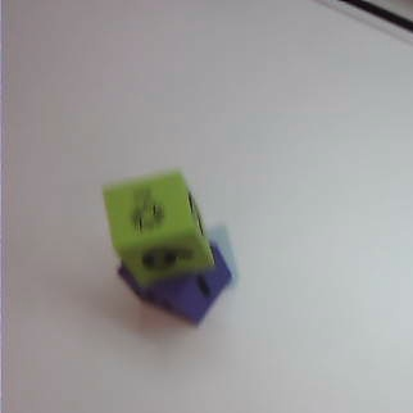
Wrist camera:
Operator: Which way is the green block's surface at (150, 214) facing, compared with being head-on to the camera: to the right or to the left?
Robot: Left.
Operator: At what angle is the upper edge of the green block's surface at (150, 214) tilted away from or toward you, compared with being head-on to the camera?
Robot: 34 deg away.
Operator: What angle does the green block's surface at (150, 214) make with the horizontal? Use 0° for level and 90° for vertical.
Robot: 2 deg.
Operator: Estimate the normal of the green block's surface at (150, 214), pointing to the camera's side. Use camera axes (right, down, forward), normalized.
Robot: [-0.22, -0.55, -0.80]
